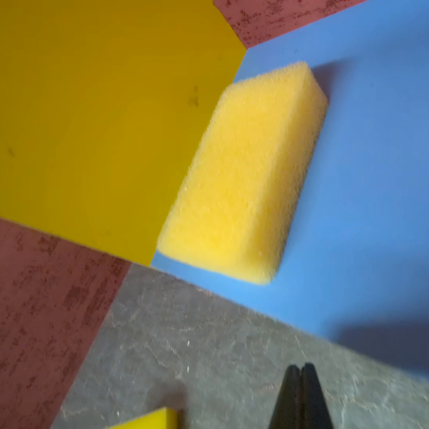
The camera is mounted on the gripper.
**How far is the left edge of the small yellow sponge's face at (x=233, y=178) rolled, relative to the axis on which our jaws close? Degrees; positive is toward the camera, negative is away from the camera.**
-32

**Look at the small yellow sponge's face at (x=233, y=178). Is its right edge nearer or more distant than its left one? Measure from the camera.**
Nearer

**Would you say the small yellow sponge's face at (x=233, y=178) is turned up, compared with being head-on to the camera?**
Yes

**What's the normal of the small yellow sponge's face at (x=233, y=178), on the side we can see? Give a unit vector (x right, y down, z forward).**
x=-0.71, y=-0.42, z=-0.56

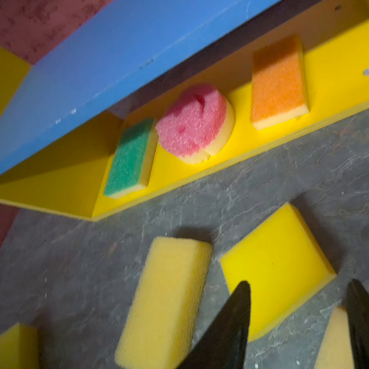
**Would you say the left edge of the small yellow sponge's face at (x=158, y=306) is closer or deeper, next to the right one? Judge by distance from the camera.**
Deeper

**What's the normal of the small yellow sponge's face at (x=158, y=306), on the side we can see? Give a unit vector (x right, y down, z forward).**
x=-0.73, y=-0.36, z=-0.58

